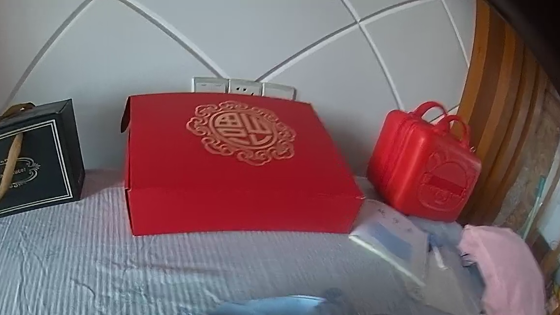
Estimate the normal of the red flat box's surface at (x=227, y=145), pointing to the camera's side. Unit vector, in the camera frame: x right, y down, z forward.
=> x=0.32, y=-0.72, z=-0.62
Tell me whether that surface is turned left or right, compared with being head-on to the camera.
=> Right.
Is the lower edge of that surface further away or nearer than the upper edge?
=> Nearer.
